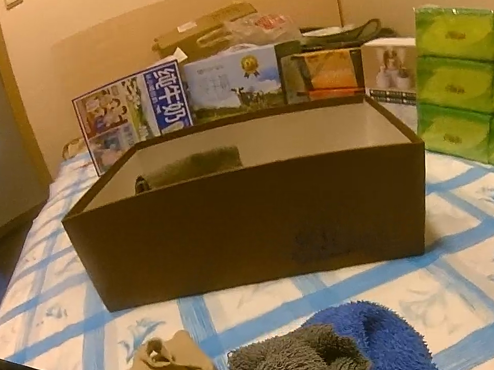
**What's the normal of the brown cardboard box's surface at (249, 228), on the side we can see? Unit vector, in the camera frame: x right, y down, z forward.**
x=-0.06, y=0.38, z=-0.92

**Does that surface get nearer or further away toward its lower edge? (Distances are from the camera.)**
further away

